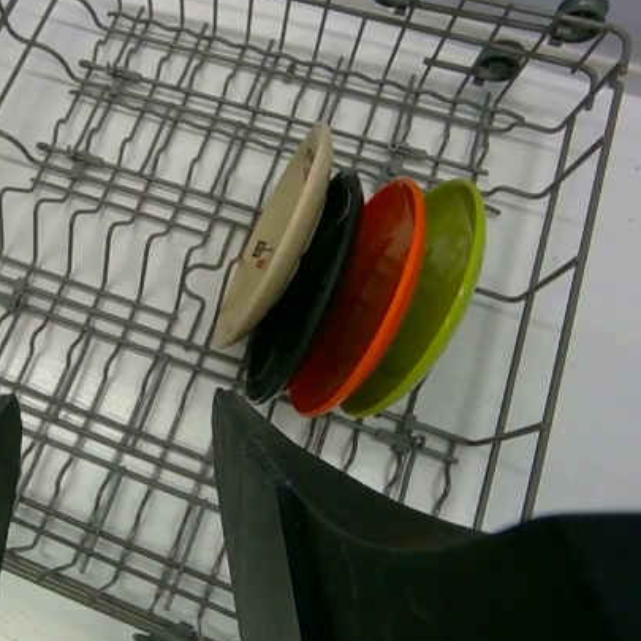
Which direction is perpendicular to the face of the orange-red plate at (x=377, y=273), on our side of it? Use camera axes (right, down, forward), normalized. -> x=-0.83, y=-0.44, z=-0.34
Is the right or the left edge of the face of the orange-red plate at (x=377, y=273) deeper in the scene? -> the left edge
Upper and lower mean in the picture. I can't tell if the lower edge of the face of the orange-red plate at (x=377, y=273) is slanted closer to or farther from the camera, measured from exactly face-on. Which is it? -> closer to the camera
